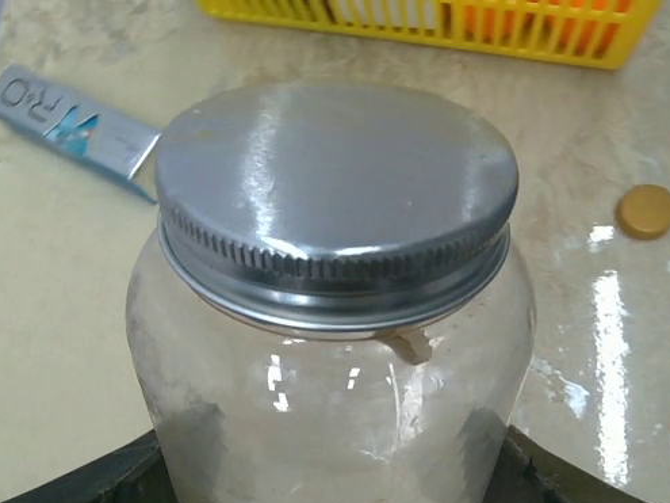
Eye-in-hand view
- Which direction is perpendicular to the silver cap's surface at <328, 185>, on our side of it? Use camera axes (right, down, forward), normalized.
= x=0.00, y=-0.80, z=-0.60
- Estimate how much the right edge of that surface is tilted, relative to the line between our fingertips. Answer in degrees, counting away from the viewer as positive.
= 2
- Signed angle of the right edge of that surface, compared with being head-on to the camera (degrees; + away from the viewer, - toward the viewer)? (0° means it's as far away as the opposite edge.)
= 0
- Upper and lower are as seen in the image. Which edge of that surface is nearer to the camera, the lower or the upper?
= lower
